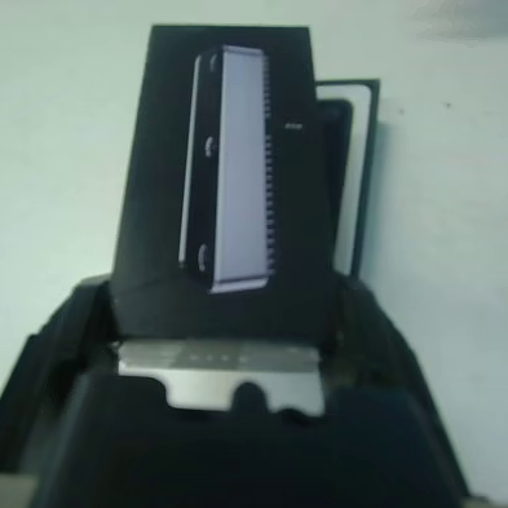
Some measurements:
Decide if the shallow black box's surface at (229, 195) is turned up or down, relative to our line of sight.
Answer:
Up.
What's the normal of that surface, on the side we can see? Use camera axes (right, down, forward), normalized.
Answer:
[0.05, -0.45, -0.89]
